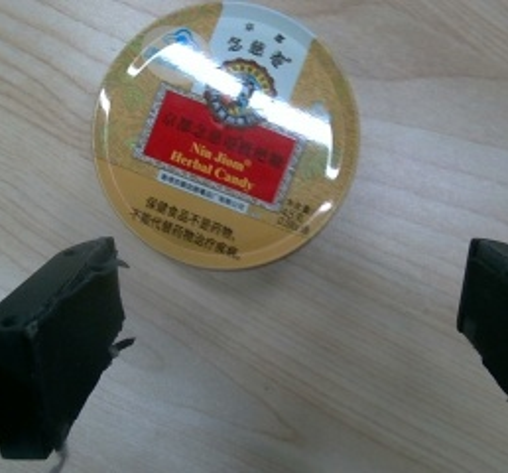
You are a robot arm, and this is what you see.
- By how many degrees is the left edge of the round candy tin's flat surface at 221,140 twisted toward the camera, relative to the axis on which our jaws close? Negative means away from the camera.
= 0
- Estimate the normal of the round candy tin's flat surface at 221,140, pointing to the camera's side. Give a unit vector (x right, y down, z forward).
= [0.00, 0.01, -1.00]
